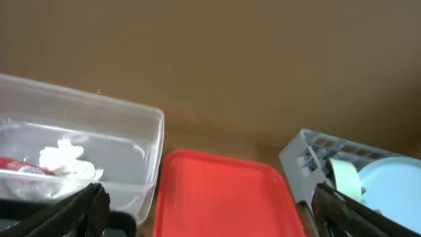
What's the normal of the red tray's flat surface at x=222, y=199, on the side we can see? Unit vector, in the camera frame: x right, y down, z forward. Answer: x=0.32, y=-0.74, z=-0.59
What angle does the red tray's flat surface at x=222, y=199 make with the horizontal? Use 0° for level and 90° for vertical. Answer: 1 degree
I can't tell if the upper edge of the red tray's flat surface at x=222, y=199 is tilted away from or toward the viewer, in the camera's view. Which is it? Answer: away
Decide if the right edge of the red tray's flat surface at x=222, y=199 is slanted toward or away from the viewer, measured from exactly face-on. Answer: away
